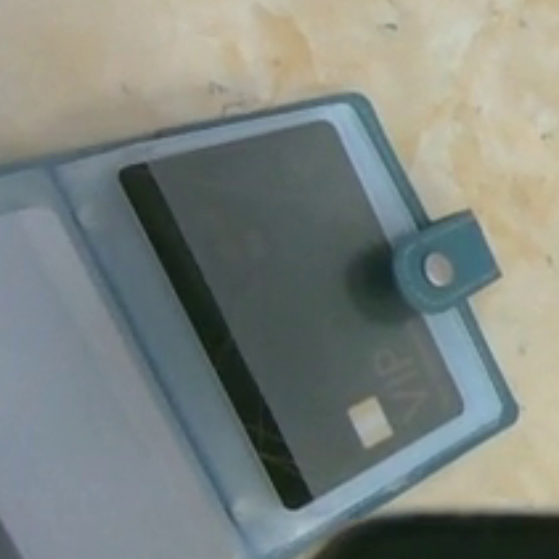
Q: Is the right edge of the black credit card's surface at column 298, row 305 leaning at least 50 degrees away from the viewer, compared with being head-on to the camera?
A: no
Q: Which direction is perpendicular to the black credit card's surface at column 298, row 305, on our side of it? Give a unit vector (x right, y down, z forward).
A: x=0.56, y=-0.23, z=-0.80
